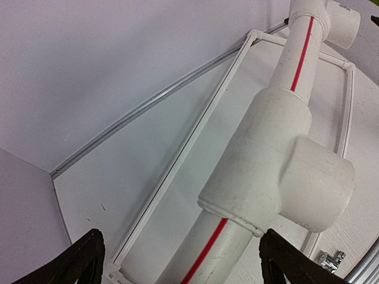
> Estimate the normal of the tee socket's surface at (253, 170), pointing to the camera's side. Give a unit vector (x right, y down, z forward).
x=-0.27, y=-0.42, z=-0.87
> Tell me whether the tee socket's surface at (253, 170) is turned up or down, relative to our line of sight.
Up.
